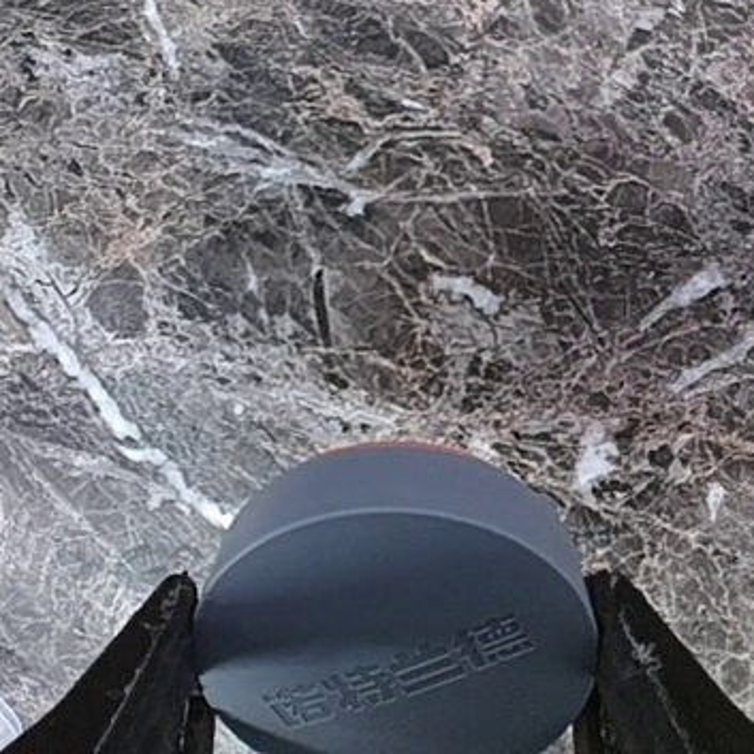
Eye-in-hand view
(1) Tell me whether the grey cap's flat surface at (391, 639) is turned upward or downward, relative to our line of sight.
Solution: downward
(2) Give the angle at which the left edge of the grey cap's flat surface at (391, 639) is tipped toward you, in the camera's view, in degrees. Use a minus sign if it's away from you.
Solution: -2
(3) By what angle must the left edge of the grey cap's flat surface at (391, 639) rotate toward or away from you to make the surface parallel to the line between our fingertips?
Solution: turn it 1° toward me
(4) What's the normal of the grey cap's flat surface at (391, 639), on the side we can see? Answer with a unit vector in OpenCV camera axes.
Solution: x=-0.04, y=0.31, z=-0.95
